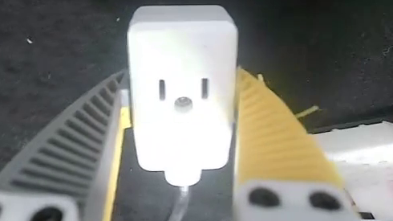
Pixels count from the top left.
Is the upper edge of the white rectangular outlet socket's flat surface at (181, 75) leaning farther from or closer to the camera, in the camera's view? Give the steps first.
Normal (right, down, forward): x=0.03, y=0.61, z=-0.80
Result: Closer
